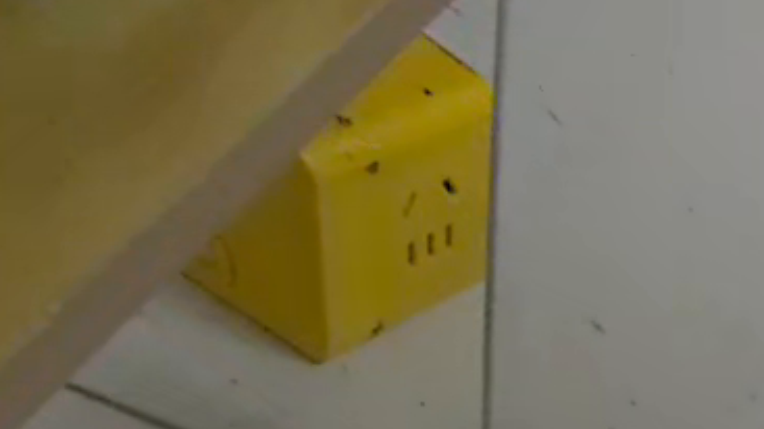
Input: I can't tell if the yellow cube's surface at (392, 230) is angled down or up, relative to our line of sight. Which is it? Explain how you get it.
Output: Normal (right, down, forward): x=0.68, y=0.47, z=-0.55
Result: down
